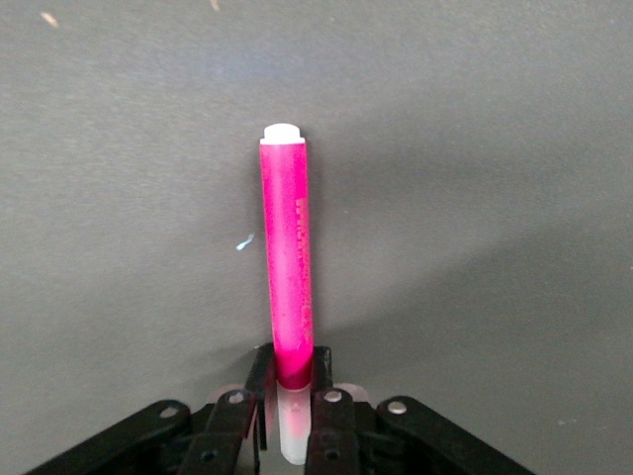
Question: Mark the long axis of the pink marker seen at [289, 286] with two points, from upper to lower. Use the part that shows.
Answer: [282, 124] and [298, 463]

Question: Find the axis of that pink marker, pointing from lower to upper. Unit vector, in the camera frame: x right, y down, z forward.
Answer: x=-0.03, y=-0.97, z=-0.25

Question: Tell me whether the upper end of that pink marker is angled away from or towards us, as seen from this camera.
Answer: towards

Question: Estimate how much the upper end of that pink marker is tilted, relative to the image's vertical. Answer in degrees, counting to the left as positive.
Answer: 3

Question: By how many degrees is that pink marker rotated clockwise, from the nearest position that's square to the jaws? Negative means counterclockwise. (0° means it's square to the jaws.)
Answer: 0

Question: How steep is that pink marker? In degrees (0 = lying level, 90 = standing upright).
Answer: 2 deg

